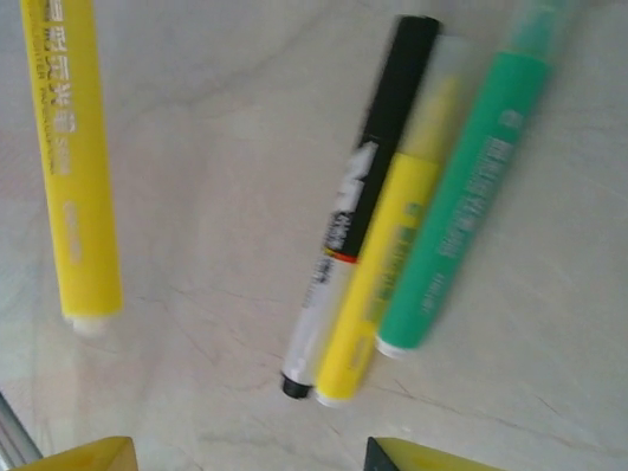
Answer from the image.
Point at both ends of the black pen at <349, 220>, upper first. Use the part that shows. <420, 15> and <289, 396>
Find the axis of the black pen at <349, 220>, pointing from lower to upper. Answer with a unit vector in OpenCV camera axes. x=0.29, y=-0.93, z=-0.21
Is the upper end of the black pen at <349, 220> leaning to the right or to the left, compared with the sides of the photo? Right
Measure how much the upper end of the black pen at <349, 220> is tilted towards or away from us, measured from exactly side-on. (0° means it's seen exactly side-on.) 11° towards
